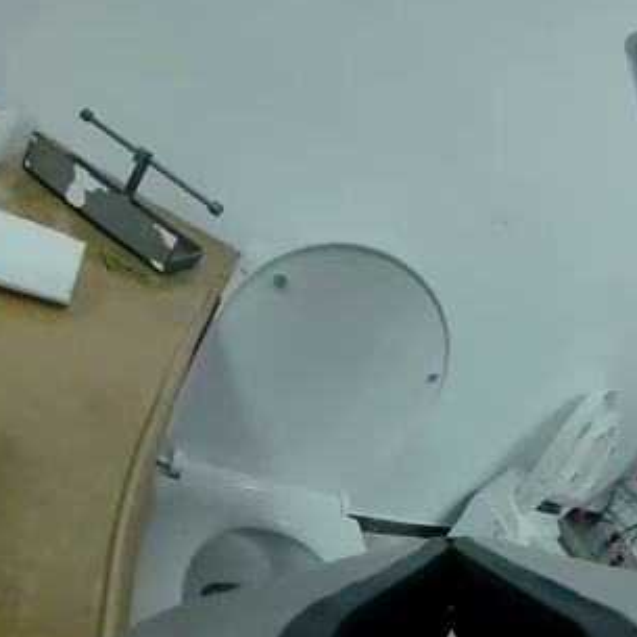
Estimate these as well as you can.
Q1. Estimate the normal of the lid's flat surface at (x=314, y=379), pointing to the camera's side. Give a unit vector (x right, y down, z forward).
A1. x=0.15, y=0.31, z=-0.94

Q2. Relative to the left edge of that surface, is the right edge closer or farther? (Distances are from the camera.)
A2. farther

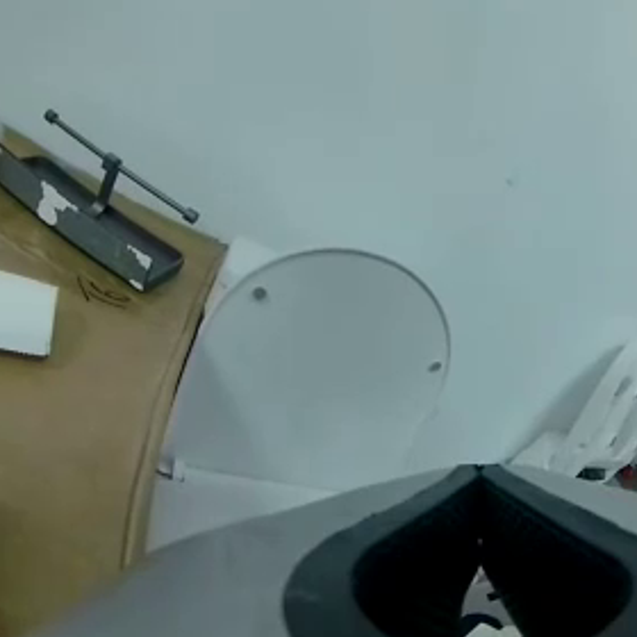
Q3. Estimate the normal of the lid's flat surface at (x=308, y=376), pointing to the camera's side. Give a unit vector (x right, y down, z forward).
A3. x=0.13, y=0.43, z=-0.90

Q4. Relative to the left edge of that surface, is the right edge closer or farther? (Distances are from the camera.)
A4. farther

